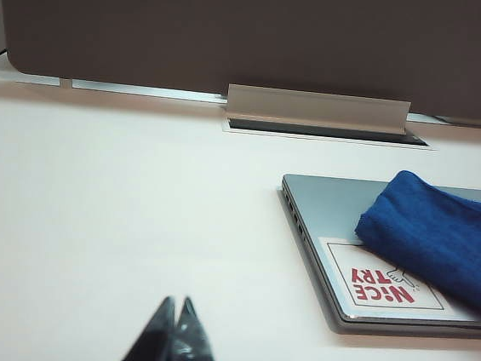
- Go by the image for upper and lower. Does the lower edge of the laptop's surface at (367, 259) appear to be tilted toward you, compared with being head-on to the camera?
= yes
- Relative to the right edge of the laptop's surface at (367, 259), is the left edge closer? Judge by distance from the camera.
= yes
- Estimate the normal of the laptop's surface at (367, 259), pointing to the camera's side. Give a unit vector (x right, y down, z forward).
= (0.15, -0.86, -0.48)
